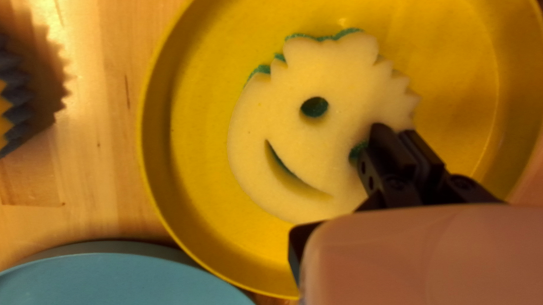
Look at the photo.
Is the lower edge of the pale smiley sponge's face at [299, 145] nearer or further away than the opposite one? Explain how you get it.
Normal (right, down, forward): [-0.04, 0.33, -0.94]
Result: further away
